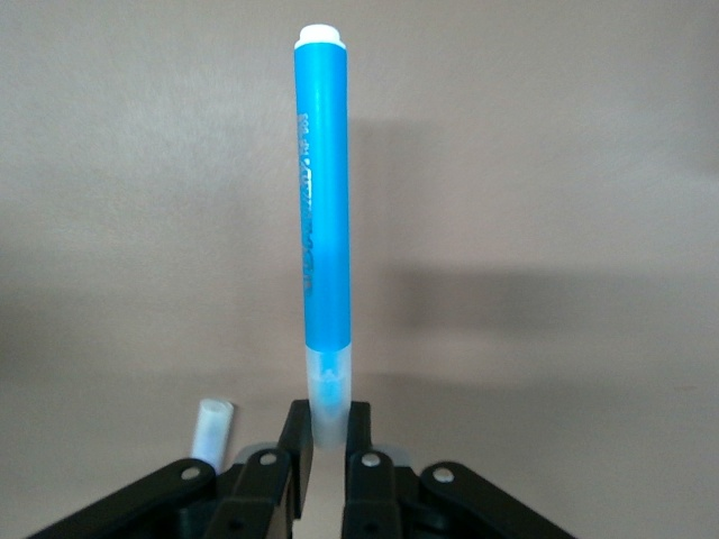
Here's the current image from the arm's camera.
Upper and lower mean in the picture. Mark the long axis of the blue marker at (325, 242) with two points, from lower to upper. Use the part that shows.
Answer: (332, 447) and (317, 25)
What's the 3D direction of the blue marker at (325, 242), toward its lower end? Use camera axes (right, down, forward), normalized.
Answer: (0.02, 0.97, 0.23)
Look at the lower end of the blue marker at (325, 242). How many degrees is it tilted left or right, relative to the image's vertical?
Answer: 2° right
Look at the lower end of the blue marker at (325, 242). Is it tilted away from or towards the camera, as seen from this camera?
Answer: away
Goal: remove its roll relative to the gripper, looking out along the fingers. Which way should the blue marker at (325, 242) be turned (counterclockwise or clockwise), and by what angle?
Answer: 0°
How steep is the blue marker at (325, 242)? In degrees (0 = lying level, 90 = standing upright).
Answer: 5°
